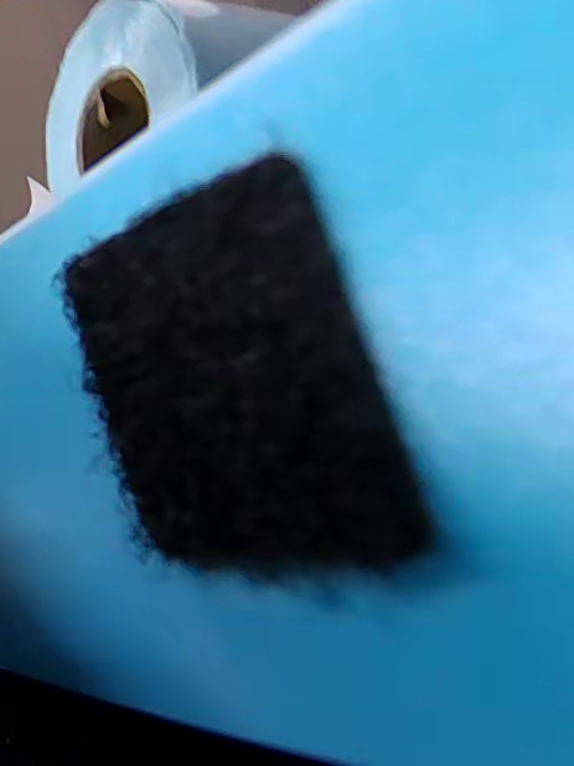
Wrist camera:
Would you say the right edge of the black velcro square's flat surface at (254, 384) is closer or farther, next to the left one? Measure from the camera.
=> closer
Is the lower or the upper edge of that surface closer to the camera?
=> upper
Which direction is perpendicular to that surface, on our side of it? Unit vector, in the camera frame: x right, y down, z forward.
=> x=-0.43, y=0.23, z=-0.87
